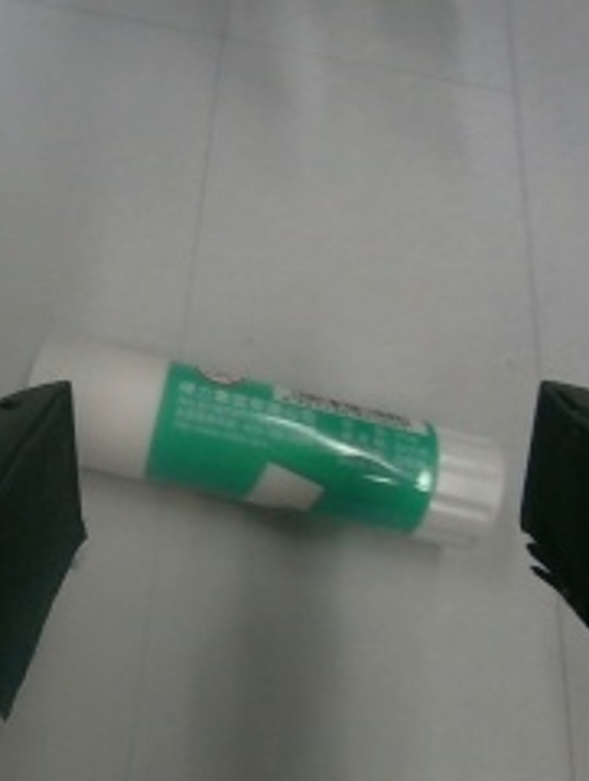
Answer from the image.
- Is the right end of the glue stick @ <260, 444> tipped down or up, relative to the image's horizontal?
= Down.
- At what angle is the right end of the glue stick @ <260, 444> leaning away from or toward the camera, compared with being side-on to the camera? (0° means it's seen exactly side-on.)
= Away by 6 degrees.
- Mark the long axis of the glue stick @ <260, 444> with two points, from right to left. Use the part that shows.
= <500, 501> and <28, 389>
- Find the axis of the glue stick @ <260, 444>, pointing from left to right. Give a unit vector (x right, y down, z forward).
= x=0.96, y=0.24, z=0.13
